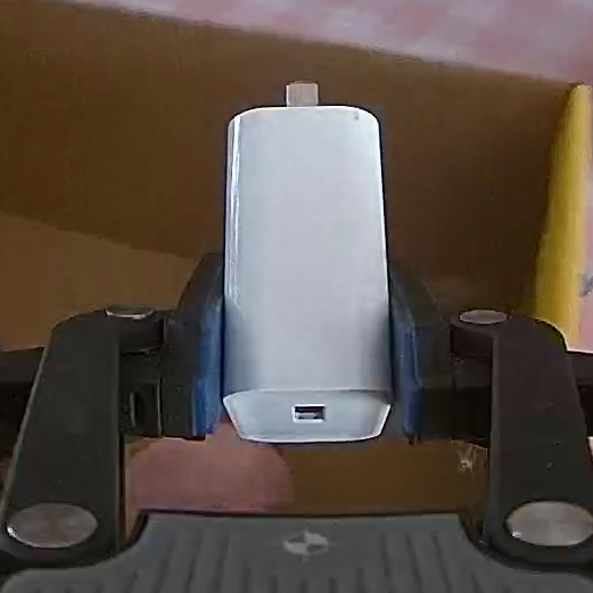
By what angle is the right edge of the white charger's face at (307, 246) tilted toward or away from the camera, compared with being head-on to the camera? 0 degrees.
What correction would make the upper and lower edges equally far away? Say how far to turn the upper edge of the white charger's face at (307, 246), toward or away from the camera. Turn it 21 degrees toward the camera.
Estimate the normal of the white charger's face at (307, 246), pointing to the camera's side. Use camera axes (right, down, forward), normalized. (-0.01, -0.31, -0.95)
